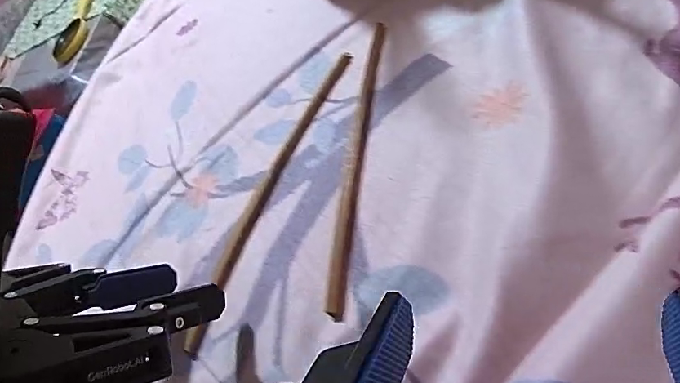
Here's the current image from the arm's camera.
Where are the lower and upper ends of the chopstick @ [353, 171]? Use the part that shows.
[335, 320] and [382, 23]
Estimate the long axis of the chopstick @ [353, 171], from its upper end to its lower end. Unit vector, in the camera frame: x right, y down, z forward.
[-0.14, 0.86, -0.50]
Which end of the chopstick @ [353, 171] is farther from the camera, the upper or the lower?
upper
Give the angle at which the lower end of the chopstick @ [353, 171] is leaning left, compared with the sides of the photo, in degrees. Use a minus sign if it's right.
9
